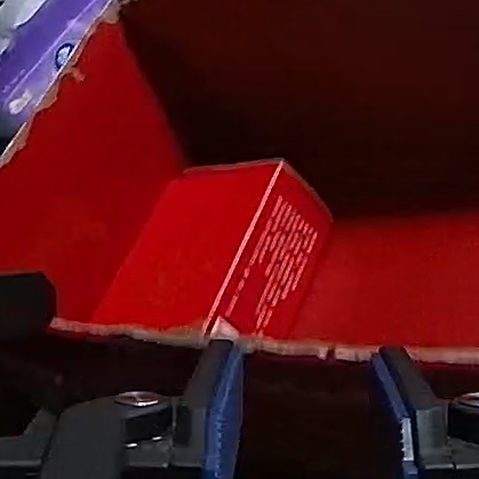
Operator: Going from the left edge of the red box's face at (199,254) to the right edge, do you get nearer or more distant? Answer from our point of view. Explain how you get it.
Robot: Normal (right, down, forward): x=-0.59, y=-0.59, z=-0.55
Result: nearer
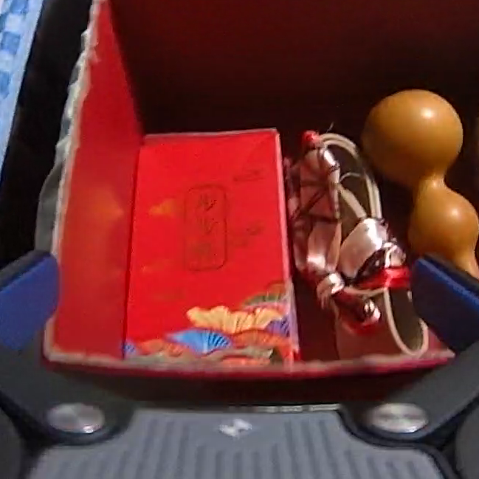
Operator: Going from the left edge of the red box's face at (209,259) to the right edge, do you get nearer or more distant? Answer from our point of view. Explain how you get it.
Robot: Normal (right, down, forward): x=-0.14, y=-0.34, z=-0.93
Result: nearer
